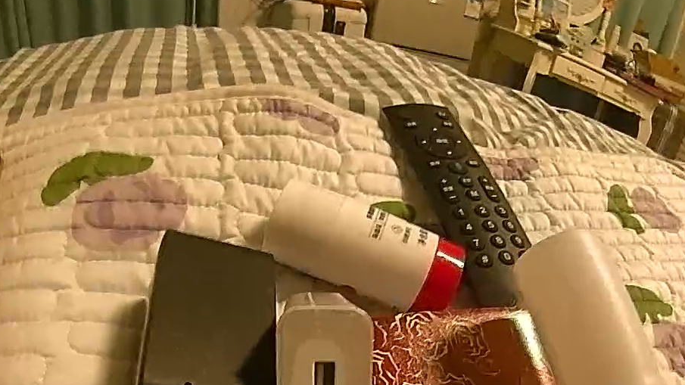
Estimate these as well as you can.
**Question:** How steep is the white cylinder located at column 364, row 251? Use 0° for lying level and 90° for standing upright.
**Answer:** 9 degrees.

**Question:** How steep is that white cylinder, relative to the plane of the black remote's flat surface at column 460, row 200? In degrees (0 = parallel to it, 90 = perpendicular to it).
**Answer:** 11 degrees.

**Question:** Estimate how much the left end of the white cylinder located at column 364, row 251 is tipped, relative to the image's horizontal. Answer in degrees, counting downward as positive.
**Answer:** -24

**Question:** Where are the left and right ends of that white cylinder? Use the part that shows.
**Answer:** column 271, row 213 and column 455, row 294

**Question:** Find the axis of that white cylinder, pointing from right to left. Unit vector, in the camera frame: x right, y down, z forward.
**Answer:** x=-0.92, y=-0.38, z=0.10

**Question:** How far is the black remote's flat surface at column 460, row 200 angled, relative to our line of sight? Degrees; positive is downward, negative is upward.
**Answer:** -44

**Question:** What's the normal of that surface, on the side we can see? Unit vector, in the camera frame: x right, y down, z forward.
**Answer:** x=0.00, y=-0.70, z=-0.72

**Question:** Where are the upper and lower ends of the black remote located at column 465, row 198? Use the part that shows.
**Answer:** column 402, row 97 and column 517, row 304

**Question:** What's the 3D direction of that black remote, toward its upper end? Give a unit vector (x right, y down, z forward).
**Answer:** x=-0.26, y=-0.69, z=0.67

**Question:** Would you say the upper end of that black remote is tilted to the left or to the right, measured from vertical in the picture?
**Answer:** To the left.

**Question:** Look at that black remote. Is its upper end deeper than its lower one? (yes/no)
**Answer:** Yes.

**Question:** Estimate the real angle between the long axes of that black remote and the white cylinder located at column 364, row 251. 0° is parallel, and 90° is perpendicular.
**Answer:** 55 degrees.

